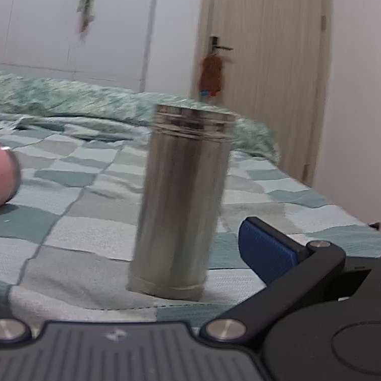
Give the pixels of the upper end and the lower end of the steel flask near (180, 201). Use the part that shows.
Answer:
(192, 102) and (164, 298)
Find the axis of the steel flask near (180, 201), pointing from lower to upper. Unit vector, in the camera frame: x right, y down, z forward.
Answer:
x=0.13, y=-0.97, z=-0.18
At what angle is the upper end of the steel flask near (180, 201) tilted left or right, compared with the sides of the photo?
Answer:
8 deg right.
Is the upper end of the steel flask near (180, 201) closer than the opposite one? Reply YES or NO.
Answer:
YES
